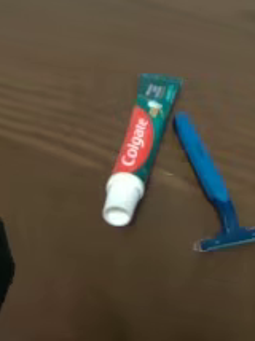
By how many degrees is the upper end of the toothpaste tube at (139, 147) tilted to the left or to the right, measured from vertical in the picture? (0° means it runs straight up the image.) 19° right
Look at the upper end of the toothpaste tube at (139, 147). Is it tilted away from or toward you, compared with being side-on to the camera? Away
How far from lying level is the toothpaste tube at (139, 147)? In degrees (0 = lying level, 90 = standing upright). 3°
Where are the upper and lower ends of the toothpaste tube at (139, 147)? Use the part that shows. (164, 73) and (113, 225)
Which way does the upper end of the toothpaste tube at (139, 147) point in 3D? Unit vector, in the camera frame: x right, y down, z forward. (0.22, -0.66, 0.72)
